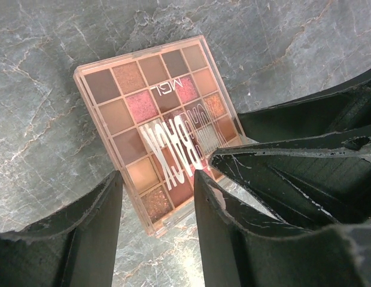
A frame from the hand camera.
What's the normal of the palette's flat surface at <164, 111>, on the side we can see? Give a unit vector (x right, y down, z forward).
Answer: [0.56, -0.18, -0.81]
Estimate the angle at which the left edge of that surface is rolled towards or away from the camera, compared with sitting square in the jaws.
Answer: 29 degrees towards
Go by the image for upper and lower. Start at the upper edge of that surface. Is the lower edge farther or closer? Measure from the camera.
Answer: closer
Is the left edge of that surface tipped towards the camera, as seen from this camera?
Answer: yes
